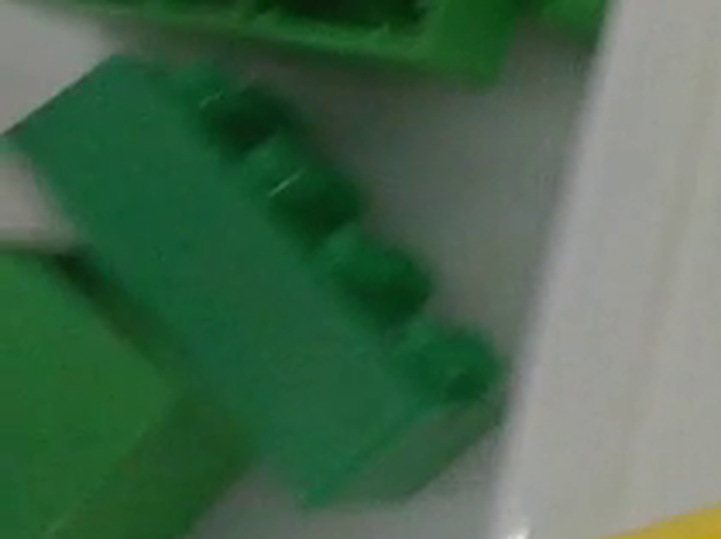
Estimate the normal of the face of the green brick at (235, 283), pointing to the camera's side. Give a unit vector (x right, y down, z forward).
[-0.40, -0.12, -0.91]
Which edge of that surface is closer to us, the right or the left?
Right.
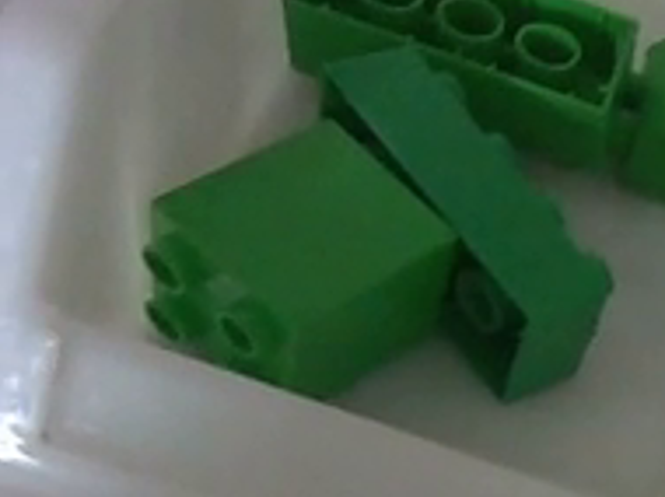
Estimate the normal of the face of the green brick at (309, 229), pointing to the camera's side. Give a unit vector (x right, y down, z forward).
[0.12, -0.59, -0.80]
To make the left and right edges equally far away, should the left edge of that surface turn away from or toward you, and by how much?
Turn it away from me by 8 degrees.
